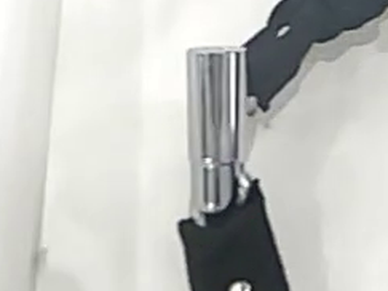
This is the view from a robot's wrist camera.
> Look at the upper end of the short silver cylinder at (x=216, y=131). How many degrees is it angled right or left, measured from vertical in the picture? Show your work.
Ends: upper (x=214, y=45); lower (x=218, y=219)
Result: 1° left
